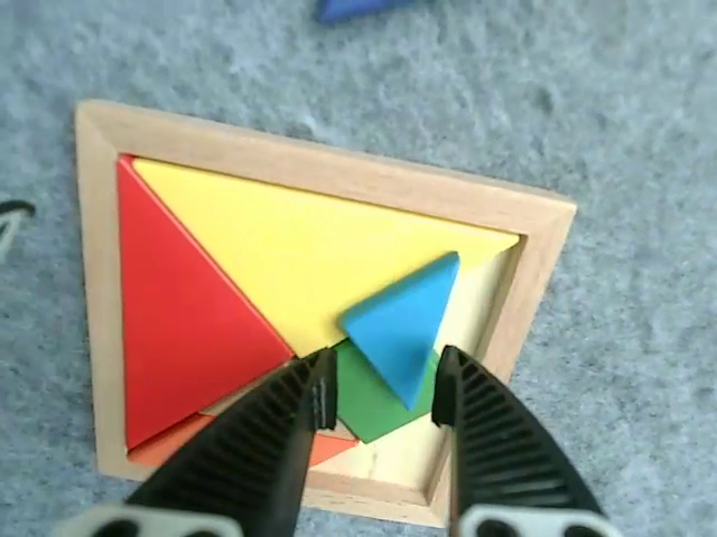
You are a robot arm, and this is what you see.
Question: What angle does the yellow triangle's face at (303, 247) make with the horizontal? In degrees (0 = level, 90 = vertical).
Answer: 1 degree.

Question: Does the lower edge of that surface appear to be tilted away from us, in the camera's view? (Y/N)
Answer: Y

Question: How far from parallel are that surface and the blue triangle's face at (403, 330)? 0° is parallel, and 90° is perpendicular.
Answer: 6 degrees.

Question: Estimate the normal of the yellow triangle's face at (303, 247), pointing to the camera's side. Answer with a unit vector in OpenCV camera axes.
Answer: [-0.04, 0.43, -0.90]

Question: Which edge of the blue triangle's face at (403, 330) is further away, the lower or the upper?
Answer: The lower edge.

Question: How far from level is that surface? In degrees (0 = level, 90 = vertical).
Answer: 7 degrees.

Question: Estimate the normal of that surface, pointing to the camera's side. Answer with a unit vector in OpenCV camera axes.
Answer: [0.06, 0.45, -0.89]

